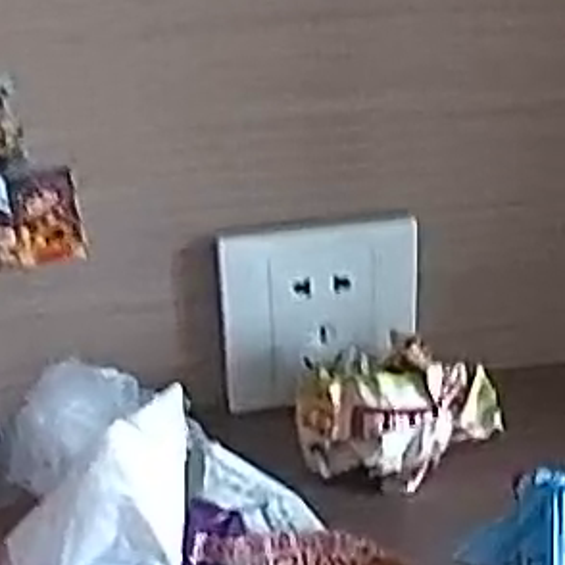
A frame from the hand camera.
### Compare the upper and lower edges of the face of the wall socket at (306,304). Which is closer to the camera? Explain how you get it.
Normal (right, down, forward): (0.17, 0.43, -0.89)
Result: Upper.

